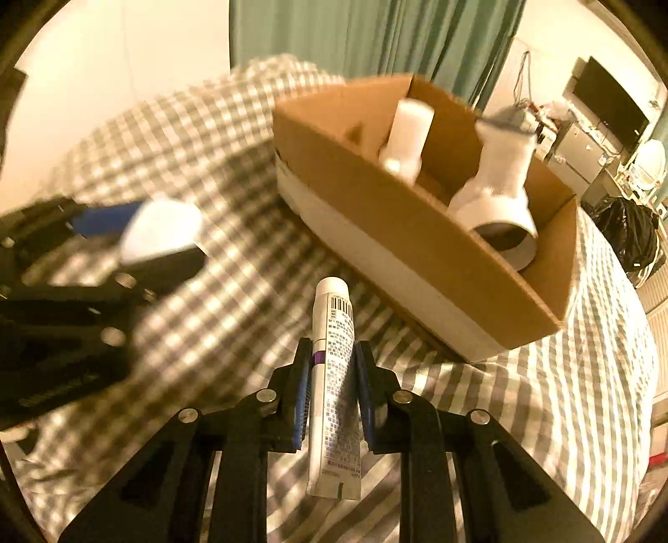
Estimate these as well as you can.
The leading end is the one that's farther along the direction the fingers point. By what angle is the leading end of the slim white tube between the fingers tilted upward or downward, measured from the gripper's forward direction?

Up by 25°

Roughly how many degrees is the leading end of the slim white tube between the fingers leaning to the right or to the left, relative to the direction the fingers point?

0°

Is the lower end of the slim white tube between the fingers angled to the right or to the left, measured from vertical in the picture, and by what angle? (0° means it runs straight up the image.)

0°

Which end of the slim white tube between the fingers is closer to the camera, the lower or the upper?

Lower

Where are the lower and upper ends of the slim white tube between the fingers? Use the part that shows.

(333, 500) and (333, 277)

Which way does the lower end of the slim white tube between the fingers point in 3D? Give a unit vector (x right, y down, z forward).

[0.00, 0.62, -0.79]

